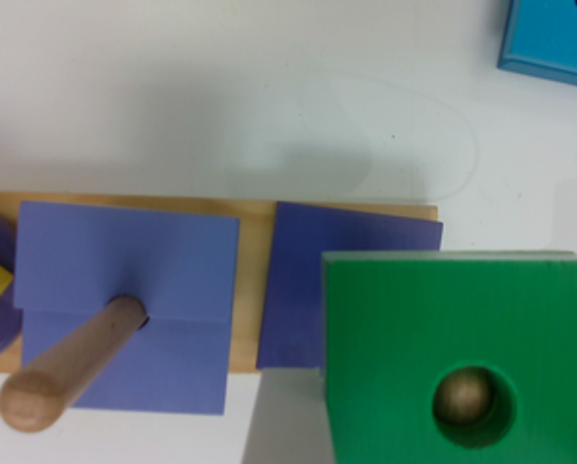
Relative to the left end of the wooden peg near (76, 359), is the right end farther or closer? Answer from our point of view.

farther

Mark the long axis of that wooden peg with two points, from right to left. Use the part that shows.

(138, 300) and (9, 424)

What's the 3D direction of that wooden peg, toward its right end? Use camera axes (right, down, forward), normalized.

x=-0.04, y=-0.09, z=1.00

